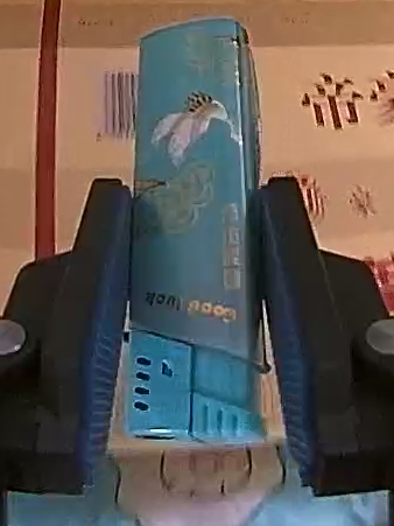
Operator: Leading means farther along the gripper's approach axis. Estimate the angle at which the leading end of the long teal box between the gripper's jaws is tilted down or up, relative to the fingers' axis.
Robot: Up by 29°.
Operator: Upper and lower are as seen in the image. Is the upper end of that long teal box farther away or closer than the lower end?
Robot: Farther away.
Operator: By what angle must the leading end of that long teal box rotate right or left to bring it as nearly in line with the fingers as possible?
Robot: 0°.
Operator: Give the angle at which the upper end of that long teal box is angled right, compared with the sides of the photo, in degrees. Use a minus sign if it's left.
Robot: 0
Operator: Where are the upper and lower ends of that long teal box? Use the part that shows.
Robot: [197, 17] and [197, 440]
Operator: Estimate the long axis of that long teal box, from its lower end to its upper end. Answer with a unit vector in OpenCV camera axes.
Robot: [0.00, -0.90, 0.44]
